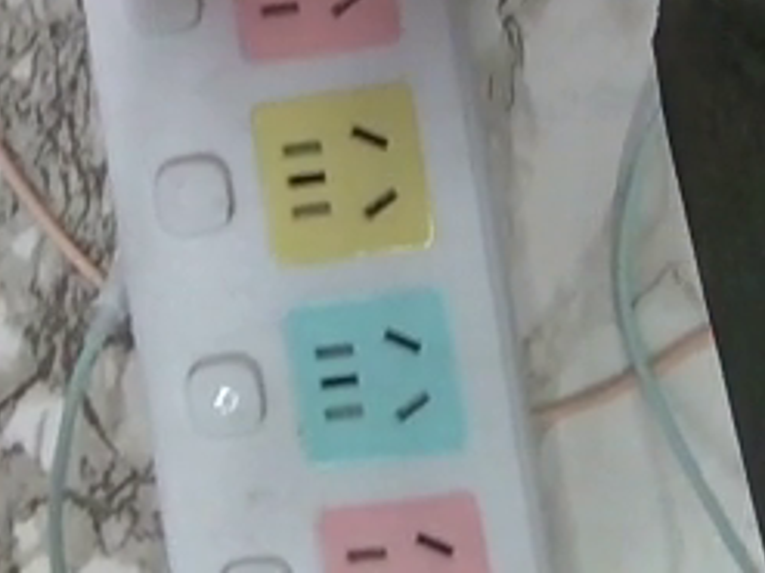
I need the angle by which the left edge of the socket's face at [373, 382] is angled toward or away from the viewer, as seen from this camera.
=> 7 degrees away
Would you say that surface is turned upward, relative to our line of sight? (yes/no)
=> no
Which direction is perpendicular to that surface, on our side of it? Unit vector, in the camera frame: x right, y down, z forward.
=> x=-0.10, y=0.32, z=-0.94
